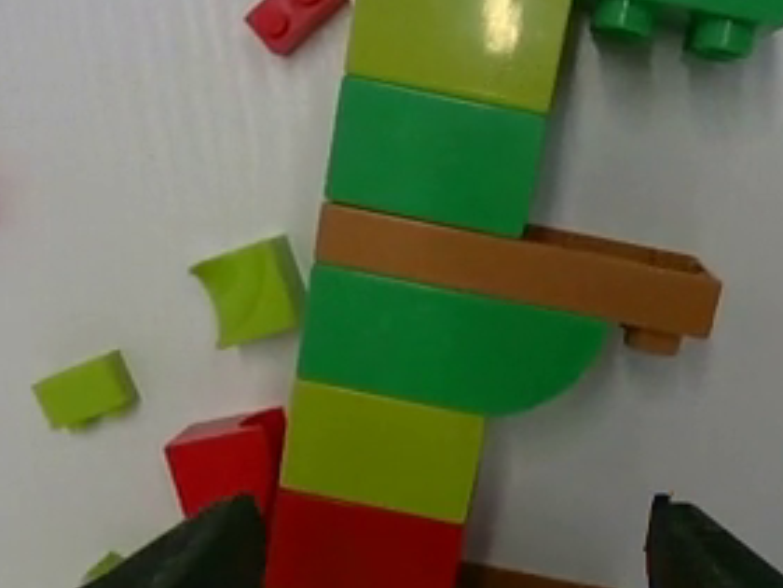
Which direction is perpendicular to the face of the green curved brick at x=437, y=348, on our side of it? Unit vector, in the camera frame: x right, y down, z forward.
x=-0.17, y=0.15, z=-0.97

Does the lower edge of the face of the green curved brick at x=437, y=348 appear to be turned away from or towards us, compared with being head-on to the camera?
away

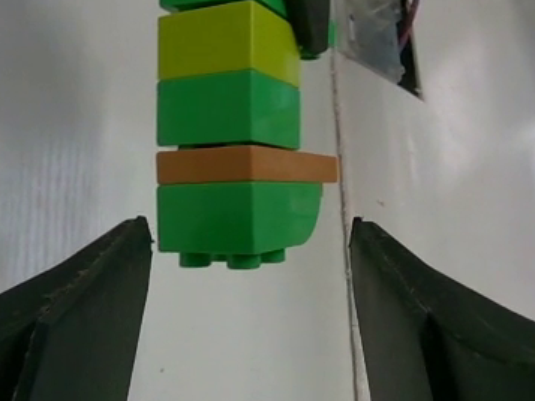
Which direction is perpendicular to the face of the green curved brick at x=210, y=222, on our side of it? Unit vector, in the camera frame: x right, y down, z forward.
x=-0.46, y=0.04, z=-0.89

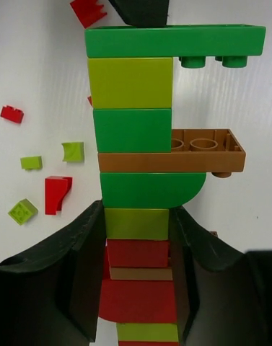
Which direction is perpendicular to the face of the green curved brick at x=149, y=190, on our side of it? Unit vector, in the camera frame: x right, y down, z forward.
x=-0.09, y=0.48, z=-0.87

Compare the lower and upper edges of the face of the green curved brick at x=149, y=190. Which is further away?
lower

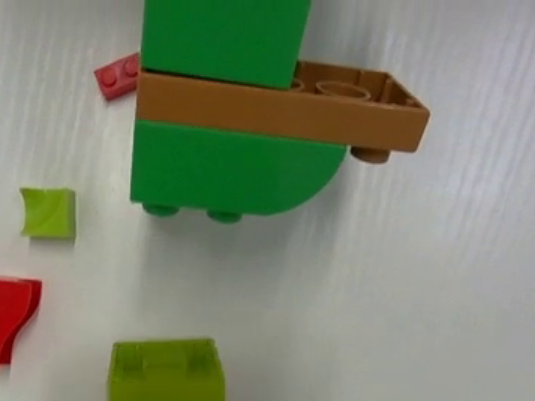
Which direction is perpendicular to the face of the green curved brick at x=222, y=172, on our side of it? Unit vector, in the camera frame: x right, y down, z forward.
x=0.14, y=0.41, z=-0.90

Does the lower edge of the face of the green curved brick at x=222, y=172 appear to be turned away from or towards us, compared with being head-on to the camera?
away

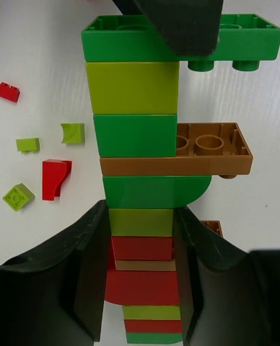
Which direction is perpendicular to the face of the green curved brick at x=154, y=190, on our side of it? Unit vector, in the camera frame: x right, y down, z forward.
x=-0.09, y=0.57, z=-0.82

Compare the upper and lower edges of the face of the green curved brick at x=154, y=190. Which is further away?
lower

